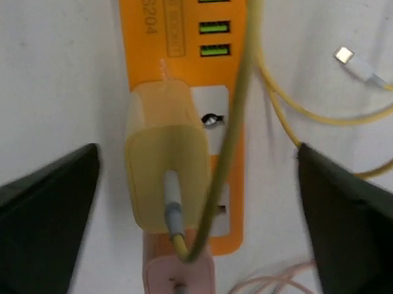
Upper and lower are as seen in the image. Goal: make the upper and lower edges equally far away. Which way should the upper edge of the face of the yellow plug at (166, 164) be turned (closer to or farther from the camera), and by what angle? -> Turn it 30 deg farther from the camera
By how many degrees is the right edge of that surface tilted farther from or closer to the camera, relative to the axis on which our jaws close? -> 7 deg farther from the camera
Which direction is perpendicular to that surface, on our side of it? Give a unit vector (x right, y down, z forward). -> [0.07, 0.46, -0.88]
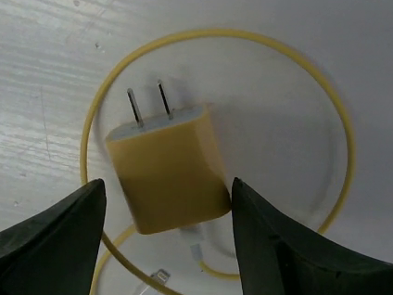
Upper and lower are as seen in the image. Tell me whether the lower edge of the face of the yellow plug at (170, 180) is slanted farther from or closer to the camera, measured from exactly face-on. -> Farther from the camera
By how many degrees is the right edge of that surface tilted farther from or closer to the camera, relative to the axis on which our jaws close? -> 1 deg closer to the camera
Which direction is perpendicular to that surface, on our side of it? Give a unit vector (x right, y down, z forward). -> [0.01, 0.32, -0.95]
